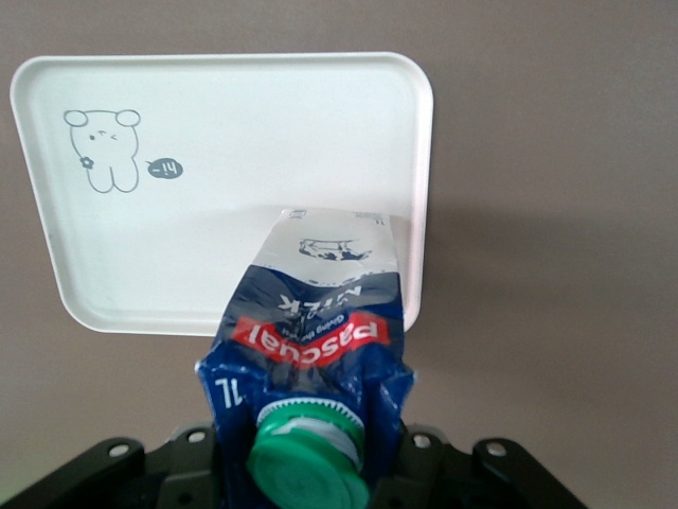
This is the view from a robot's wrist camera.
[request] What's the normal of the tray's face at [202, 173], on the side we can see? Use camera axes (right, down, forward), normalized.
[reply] (-0.06, 0.33, -0.94)
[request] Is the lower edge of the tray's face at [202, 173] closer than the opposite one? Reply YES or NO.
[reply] NO
